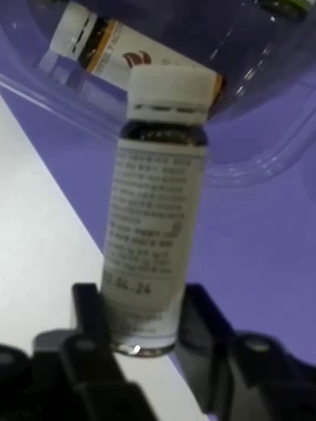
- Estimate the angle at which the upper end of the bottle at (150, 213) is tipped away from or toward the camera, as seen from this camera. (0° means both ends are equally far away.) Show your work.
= Ends: upper (167, 61); lower (134, 356)
Axis, lower to upper (right, down, forward): x=0.10, y=-0.99, z=-0.08
Result: Toward by 5°.
